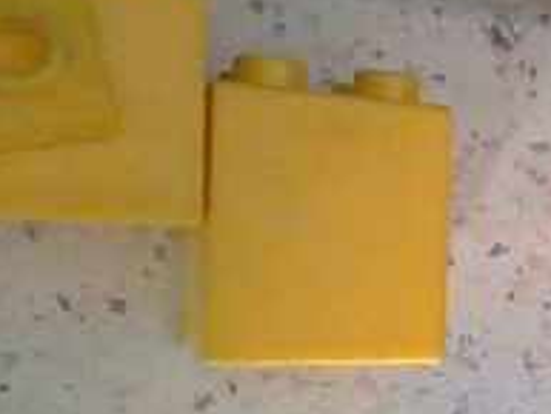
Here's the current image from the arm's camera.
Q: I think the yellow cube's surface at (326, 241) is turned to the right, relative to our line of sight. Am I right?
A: Yes.
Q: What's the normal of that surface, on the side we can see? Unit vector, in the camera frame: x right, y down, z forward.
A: x=0.14, y=-0.01, z=-0.99
